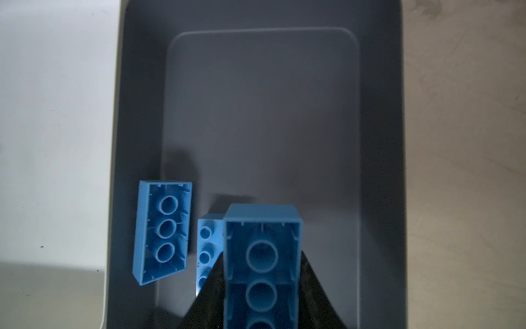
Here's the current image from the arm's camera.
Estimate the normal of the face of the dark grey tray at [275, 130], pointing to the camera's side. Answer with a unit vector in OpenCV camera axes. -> (-0.05, -0.05, -1.00)
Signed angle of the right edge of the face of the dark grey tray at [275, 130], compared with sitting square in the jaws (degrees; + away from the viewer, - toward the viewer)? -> -4
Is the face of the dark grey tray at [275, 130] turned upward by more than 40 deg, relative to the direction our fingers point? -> No.
